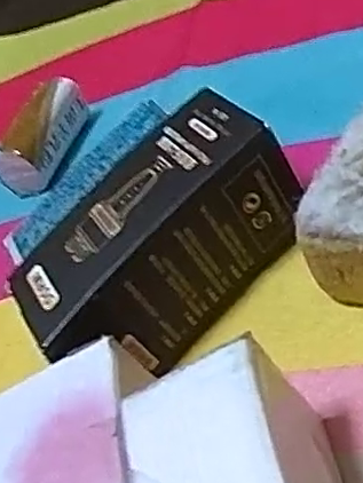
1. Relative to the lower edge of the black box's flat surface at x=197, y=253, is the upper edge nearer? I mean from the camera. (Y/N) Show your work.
Normal (right, down, forward): [0.43, 0.39, -0.81]
Result: Y
